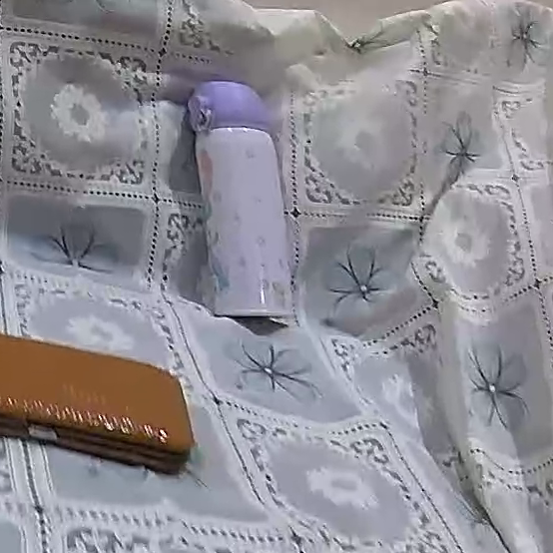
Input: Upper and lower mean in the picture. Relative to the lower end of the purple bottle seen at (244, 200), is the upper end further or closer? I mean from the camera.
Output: further
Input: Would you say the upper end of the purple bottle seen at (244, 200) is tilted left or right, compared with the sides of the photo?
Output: left
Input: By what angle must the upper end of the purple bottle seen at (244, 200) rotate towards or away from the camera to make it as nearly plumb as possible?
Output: turn it towards the camera by 29 degrees
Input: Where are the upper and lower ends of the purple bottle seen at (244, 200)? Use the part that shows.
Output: (222, 79) and (258, 323)
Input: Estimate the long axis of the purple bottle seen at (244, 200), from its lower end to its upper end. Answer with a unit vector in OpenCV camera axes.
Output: [-0.05, -0.99, 0.09]
